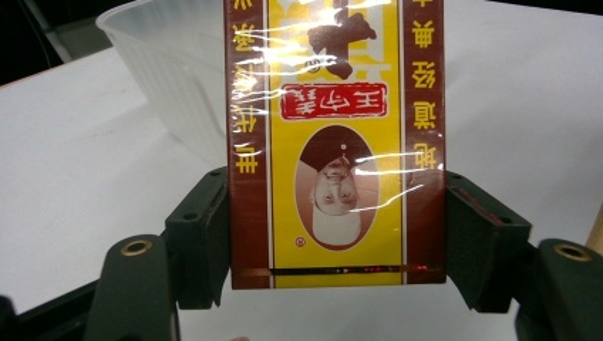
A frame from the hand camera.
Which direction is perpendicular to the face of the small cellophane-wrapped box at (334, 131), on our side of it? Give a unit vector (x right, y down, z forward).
(0.00, 0.12, -0.99)

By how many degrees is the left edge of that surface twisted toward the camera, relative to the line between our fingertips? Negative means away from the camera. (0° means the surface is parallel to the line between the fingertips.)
0

